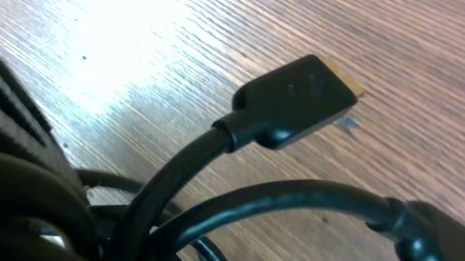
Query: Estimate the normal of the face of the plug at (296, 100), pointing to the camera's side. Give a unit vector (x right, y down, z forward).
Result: (0.33, -0.41, -0.85)
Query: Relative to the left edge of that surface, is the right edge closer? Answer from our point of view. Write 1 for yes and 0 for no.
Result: 0
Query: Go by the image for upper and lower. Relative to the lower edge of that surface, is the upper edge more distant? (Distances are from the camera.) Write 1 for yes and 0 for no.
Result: 1
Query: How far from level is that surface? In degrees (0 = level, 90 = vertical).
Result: 26°
